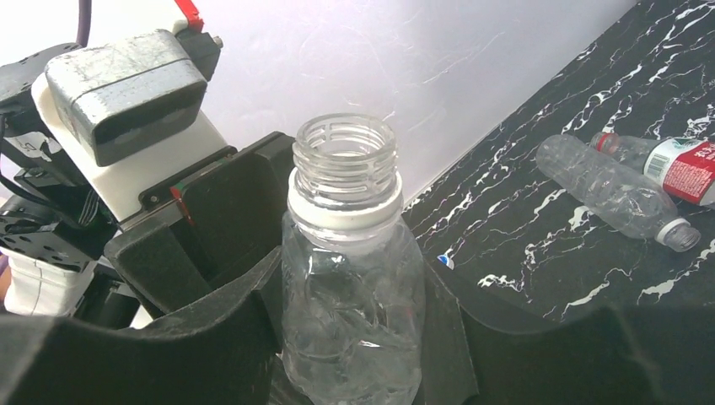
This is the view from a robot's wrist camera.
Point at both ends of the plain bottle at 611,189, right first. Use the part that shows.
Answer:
693,246 and 543,142
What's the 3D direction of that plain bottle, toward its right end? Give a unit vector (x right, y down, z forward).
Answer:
(0.29, 0.59, -0.76)
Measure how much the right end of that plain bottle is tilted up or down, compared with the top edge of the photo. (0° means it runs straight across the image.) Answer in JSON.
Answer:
{"direction": "down", "degrees": 35}
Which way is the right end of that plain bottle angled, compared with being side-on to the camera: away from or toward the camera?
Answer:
Toward
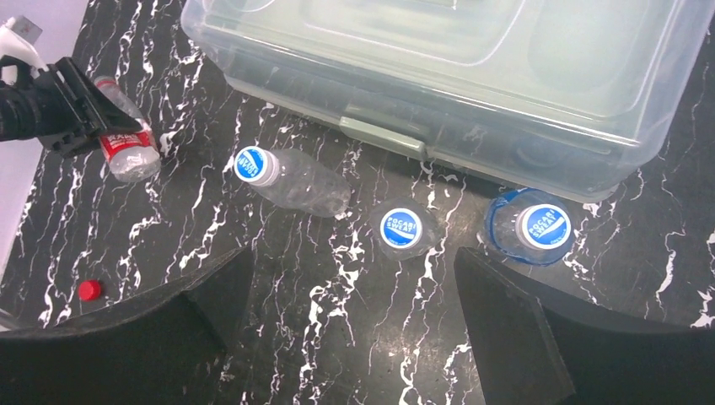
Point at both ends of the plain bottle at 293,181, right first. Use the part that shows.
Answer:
348,204 and 235,157
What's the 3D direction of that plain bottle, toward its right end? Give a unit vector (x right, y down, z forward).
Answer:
(0.38, 0.17, 0.91)
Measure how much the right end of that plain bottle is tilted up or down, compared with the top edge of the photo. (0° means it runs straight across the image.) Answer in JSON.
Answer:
{"direction": "down", "degrees": 23}
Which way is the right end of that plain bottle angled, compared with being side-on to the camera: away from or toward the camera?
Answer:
Away
